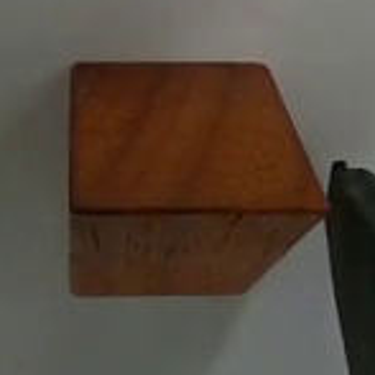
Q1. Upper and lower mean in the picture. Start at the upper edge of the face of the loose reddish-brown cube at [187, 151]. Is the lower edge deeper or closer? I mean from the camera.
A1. Closer.

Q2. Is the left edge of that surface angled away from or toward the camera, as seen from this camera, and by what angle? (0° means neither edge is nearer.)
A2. 5° toward.

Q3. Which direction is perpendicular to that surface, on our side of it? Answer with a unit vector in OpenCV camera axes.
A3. x=0.05, y=-0.80, z=-0.60

